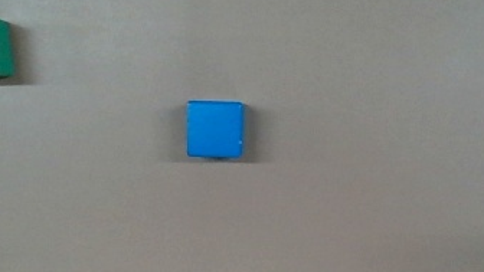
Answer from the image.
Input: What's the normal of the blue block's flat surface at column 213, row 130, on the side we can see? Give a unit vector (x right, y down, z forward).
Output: x=-0.06, y=0.05, z=-1.00
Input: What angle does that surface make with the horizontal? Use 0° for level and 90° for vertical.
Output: 1 deg
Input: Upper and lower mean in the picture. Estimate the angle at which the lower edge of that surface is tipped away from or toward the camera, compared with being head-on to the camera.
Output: 3 deg away
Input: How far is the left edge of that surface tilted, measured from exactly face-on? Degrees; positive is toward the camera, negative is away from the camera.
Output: -6
